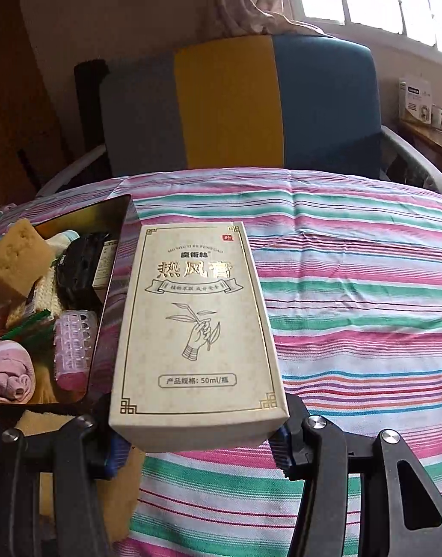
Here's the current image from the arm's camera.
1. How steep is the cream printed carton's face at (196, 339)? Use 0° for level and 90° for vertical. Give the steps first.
Normal (right, down, forward): (0.05, -0.70, -0.71)
Up: (-0.11, -0.71, -0.70)
Result: 9°
